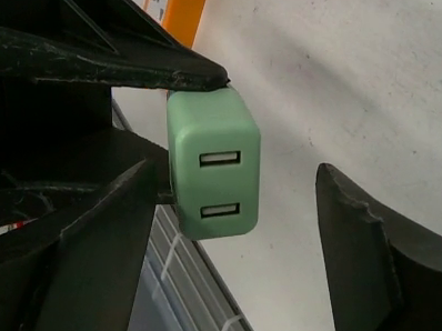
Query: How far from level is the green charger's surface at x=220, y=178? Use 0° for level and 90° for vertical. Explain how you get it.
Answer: Normal (right, down, forward): x=0.07, y=0.46, z=-0.88
Up: x=-0.81, y=0.08, z=-0.58
Result: 61°
